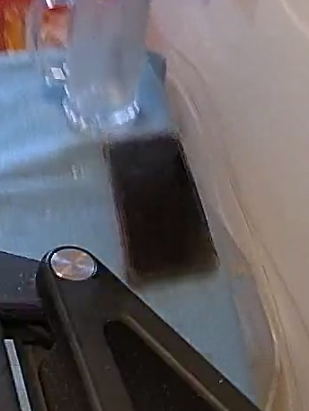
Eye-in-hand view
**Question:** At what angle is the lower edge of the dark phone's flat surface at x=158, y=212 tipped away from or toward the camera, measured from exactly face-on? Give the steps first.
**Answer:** Normal (right, down, forward): (0.12, -0.63, -0.76)
Result: 39 degrees toward the camera

